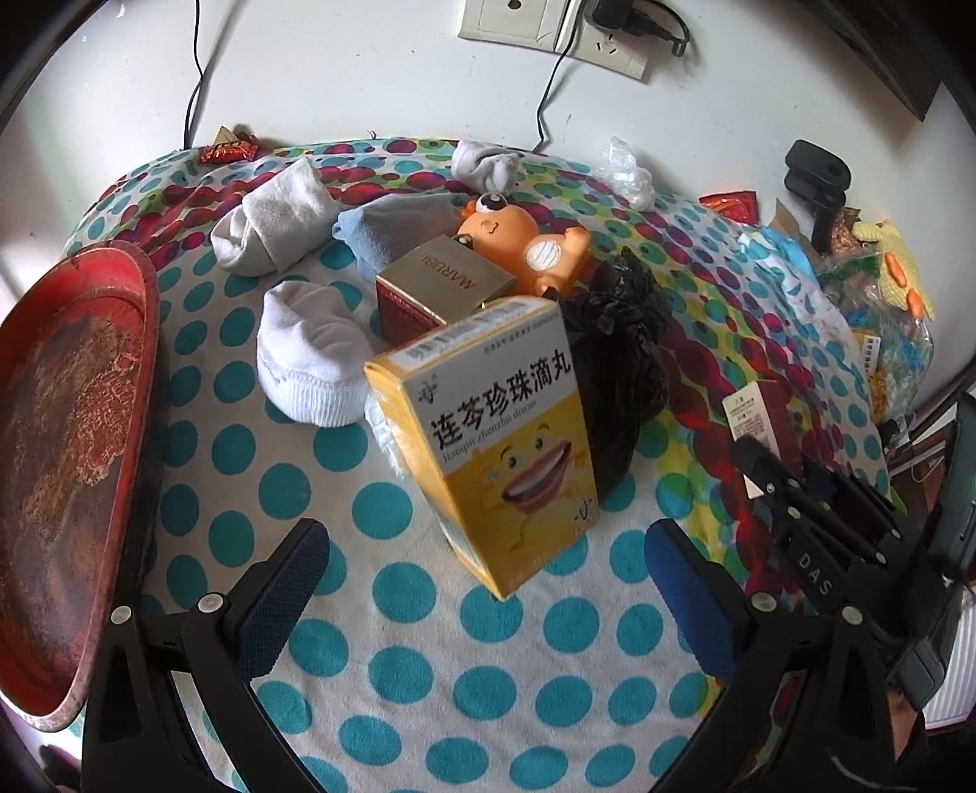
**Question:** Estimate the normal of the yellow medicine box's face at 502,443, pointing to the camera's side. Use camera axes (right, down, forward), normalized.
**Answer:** x=0.54, y=0.21, z=-0.82

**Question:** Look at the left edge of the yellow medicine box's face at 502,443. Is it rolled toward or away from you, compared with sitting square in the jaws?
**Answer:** Toward.

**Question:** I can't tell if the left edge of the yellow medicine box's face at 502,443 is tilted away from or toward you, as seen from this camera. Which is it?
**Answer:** Toward.

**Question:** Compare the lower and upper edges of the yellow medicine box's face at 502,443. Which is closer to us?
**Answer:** Upper.

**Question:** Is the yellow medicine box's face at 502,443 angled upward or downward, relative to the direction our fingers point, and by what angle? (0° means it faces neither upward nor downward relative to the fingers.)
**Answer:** 1° down.

